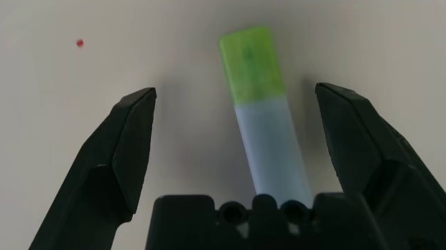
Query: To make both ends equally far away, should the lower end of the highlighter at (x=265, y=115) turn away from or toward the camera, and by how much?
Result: Turn it toward the camera by 1 degree.
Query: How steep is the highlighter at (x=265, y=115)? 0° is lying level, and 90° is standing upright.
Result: 0 degrees.
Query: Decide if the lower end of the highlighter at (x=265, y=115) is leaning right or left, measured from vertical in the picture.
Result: Right.
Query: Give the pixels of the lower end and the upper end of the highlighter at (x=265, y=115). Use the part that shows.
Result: (x=285, y=209) and (x=245, y=29)
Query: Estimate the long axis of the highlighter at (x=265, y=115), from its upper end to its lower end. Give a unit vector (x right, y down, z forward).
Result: [0.20, 0.98, 0.02]
